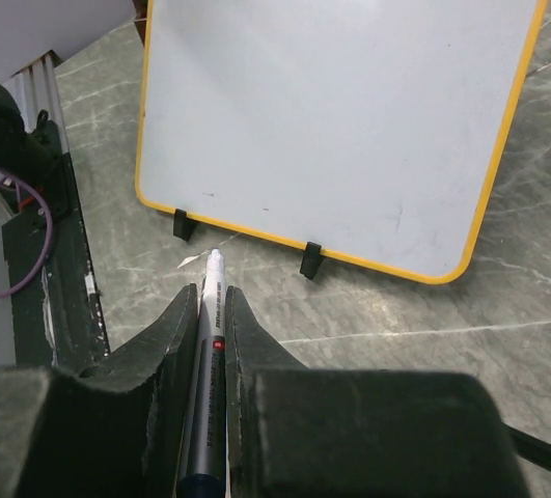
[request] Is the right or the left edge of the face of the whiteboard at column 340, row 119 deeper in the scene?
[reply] left
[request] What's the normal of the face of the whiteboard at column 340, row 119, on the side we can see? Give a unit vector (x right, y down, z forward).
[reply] [-0.45, 0.16, -0.88]
